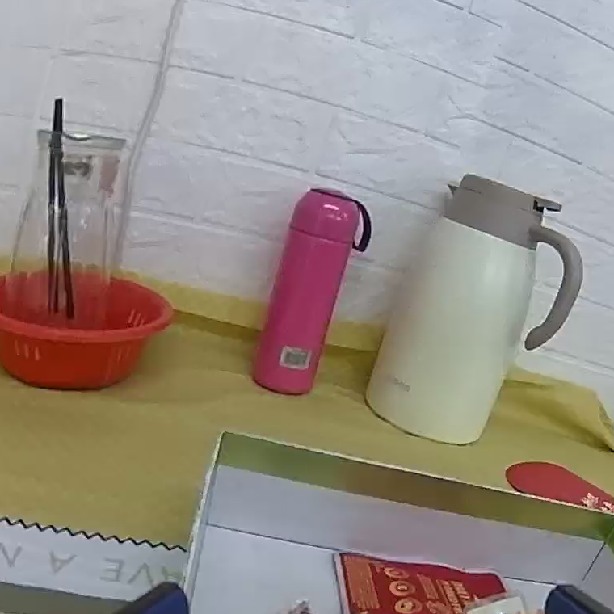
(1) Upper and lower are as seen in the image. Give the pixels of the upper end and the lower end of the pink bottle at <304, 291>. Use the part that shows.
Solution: <337, 192> and <274, 391>
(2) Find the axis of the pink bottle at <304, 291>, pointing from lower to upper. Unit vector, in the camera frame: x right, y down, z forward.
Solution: x=0.29, y=-0.94, z=-0.17
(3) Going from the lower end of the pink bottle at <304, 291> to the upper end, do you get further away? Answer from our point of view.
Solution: No
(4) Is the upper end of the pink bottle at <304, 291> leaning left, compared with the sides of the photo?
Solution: No
